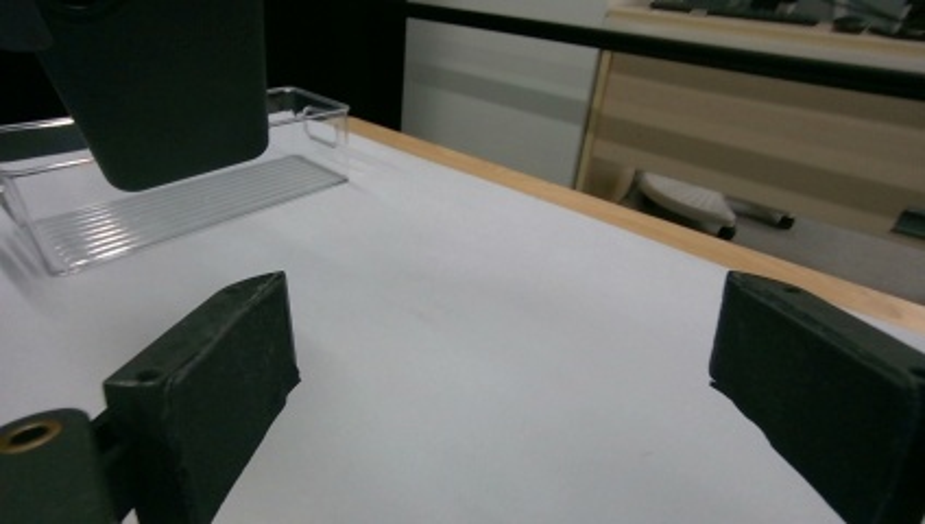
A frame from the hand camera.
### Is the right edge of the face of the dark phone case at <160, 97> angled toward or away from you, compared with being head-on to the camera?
away from me

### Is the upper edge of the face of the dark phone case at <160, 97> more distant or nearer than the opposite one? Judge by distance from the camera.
nearer

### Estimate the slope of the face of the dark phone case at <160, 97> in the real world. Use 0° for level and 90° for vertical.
70 deg

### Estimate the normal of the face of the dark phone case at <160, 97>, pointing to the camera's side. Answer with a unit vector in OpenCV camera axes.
[0.63, 0.68, -0.36]

